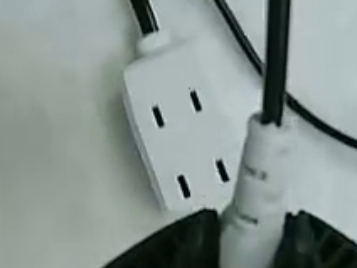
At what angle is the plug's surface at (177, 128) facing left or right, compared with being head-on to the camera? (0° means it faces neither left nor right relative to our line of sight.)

left by 5°

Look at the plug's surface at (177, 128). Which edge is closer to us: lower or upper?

the lower edge

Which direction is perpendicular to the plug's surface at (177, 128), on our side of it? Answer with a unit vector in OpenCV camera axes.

(-0.08, -0.16, -0.98)

